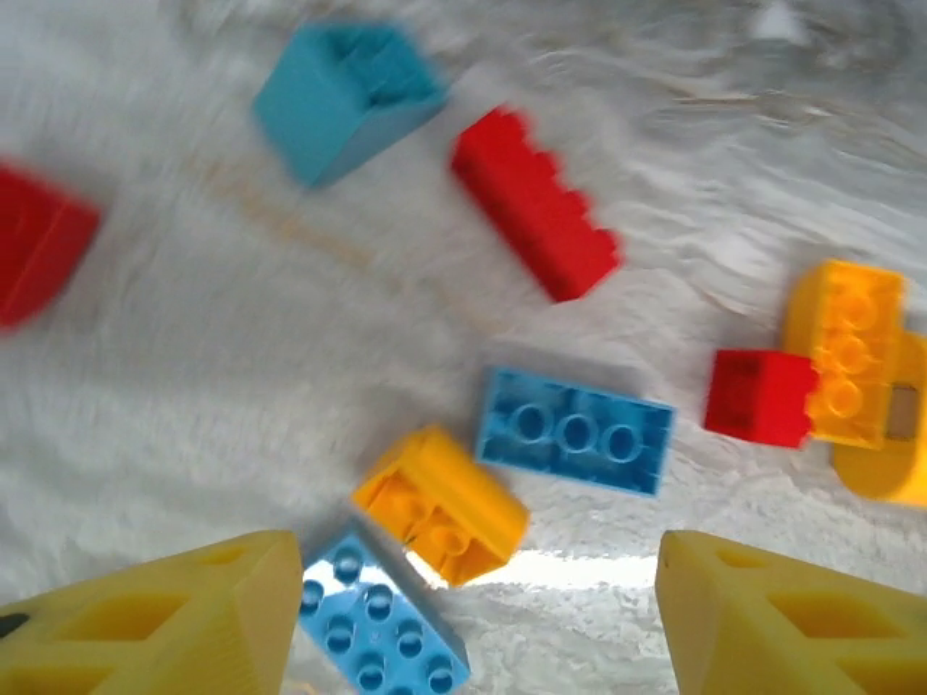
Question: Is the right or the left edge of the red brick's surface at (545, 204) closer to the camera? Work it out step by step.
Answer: Normal (right, down, forward): (0.10, 0.03, -0.99)
Result: Left

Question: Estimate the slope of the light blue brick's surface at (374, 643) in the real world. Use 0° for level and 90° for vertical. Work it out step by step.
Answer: Normal (right, down, forward): (0.15, -0.01, -0.99)
Up: (0.12, 0.01, -0.99)
Result: 2°

